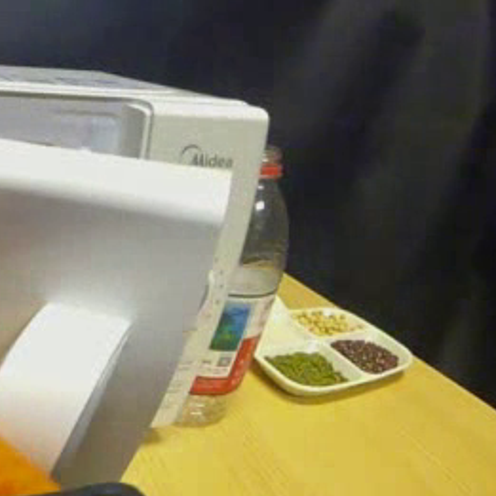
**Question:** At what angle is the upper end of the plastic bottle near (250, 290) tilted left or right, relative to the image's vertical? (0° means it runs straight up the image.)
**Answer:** 17 deg right

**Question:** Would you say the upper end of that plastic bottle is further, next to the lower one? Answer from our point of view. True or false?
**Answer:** false

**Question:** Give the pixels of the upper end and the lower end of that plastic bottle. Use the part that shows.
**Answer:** (282, 146) and (197, 428)

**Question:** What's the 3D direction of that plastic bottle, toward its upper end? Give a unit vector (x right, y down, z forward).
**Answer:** x=0.19, y=-0.96, z=-0.20

